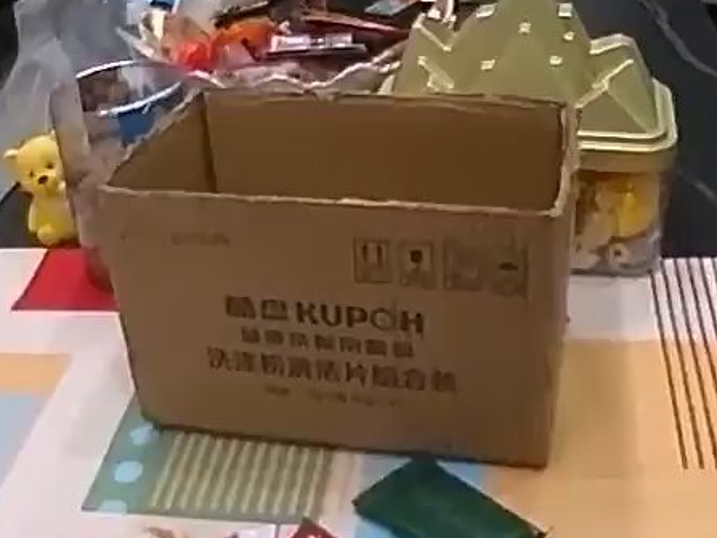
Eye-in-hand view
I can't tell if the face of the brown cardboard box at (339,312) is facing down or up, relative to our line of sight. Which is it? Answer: down
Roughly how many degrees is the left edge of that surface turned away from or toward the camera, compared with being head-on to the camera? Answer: away by 19°
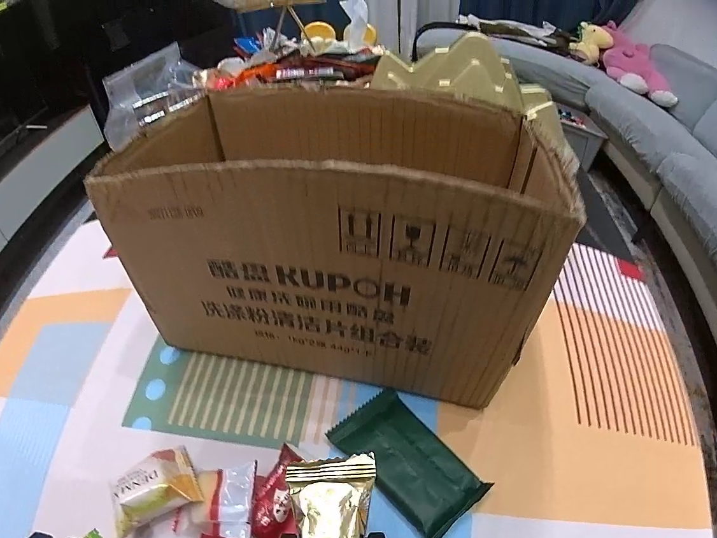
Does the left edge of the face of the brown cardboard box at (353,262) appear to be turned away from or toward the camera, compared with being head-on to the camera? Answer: away
